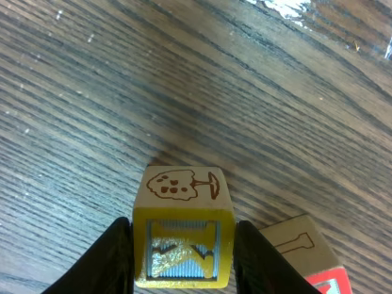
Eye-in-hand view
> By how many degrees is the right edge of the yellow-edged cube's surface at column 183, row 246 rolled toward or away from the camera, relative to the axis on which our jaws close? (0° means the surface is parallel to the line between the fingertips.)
2 degrees away from the camera.
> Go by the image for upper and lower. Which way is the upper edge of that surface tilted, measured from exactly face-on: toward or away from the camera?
Toward the camera.
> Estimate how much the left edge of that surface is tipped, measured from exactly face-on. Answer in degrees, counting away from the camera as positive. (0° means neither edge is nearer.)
0
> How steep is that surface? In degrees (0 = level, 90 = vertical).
6 degrees.
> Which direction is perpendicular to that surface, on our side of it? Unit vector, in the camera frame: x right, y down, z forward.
(0.04, 0.23, -0.97)
